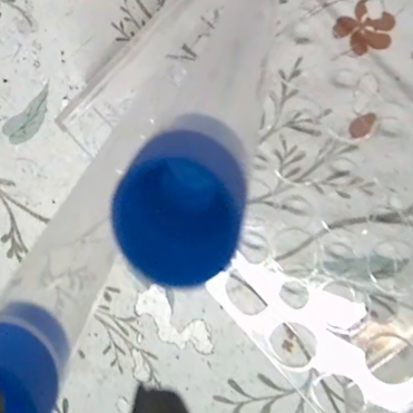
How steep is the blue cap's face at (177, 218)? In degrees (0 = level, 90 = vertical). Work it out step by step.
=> Normal (right, down, forward): (0.00, 0.09, -1.00)
Up: (-0.12, 0.40, -0.91)
Result: 20 degrees.
